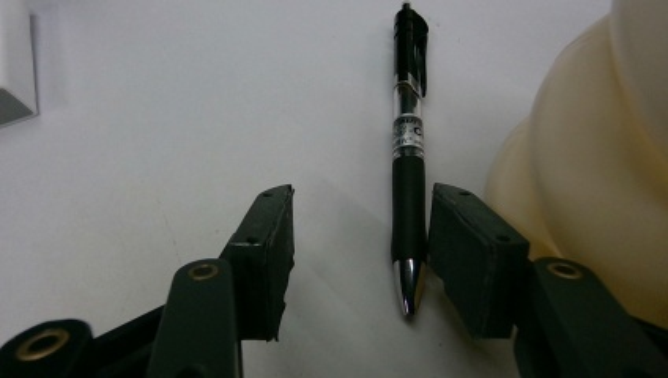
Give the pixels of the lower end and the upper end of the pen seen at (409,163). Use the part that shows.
(408,314) and (410,2)
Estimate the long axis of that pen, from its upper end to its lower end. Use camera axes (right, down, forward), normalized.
x=-0.11, y=0.88, z=-0.47
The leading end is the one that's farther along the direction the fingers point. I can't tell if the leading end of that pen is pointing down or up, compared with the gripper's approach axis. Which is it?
up
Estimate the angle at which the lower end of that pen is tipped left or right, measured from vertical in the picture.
0 deg
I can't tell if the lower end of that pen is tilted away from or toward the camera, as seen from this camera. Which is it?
toward
